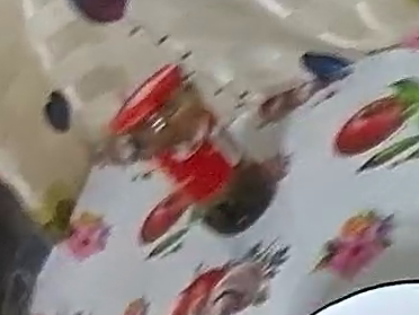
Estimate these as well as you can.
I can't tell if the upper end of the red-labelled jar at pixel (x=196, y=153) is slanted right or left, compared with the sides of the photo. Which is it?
left
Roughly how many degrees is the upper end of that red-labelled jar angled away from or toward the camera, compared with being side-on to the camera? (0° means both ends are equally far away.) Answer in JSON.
{"direction": "toward", "degrees": 20}
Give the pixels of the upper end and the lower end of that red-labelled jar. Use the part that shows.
(x=141, y=84) and (x=253, y=222)
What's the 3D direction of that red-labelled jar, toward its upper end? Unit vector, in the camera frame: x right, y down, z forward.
(-0.61, -0.71, -0.35)
